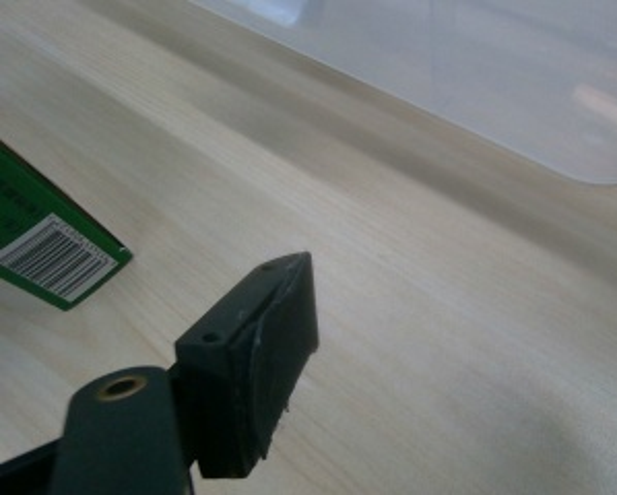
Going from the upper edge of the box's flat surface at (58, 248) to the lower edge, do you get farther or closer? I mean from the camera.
farther
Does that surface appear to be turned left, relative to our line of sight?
nope
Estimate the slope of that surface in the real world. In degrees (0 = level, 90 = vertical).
84°
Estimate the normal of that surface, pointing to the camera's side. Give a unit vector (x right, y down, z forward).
[0.71, 0.55, -0.44]
